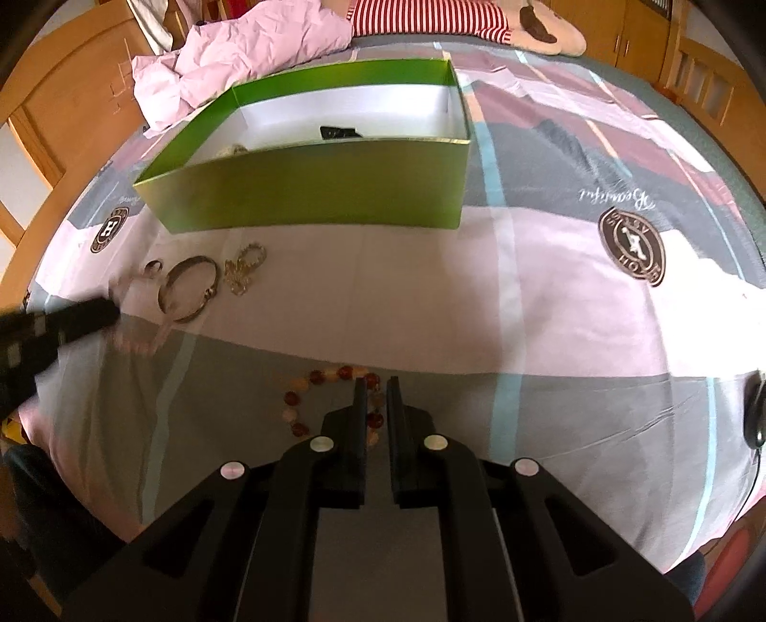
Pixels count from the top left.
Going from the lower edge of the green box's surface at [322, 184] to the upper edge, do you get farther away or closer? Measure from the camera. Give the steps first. Normal (right, down, forward): (-0.12, 0.89, -0.44)
Result: Closer.
